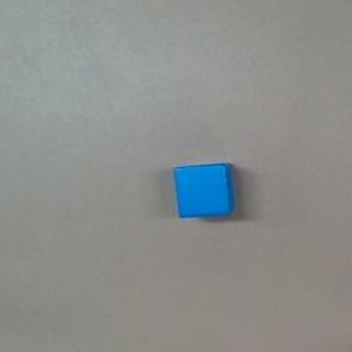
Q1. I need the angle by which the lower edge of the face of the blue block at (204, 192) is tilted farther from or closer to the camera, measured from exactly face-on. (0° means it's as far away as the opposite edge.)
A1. 3° farther

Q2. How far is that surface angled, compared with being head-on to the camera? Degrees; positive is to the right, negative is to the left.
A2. -9

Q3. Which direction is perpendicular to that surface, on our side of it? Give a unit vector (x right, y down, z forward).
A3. [-0.20, 0.02, -0.98]

